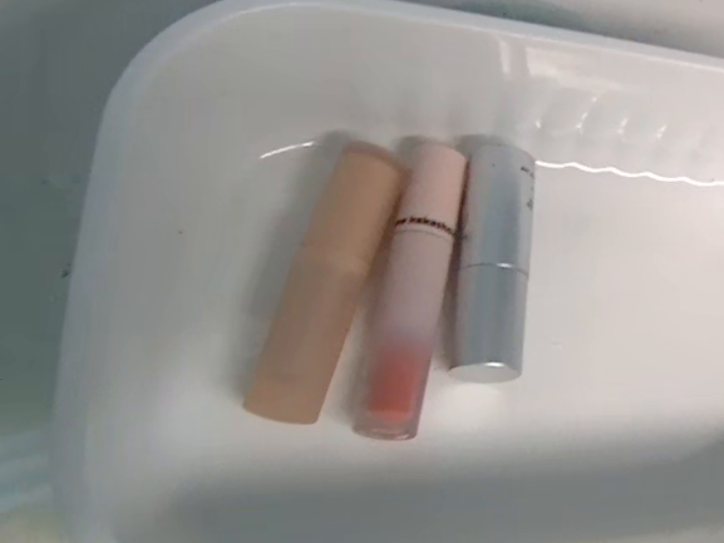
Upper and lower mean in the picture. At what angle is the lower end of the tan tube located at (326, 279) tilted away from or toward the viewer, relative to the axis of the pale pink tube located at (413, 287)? away by 4 degrees
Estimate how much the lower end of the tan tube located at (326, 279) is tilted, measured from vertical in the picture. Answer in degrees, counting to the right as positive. -20
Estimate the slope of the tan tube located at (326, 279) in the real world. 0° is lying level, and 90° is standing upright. 3 degrees
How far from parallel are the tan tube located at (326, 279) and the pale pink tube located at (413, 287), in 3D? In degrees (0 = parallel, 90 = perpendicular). 8 degrees
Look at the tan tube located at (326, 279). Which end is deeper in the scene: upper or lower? upper
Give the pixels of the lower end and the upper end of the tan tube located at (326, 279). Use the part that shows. (276, 420) and (374, 147)
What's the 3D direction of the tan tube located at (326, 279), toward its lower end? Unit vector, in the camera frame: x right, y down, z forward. [-0.29, 0.92, -0.26]
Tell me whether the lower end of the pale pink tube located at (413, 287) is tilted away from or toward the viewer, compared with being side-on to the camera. toward
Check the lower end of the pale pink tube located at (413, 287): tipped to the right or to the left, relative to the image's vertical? left
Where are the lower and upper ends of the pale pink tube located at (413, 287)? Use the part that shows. (385, 438) and (440, 143)
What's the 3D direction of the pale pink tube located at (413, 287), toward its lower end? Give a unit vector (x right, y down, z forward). [-0.17, 0.93, -0.33]
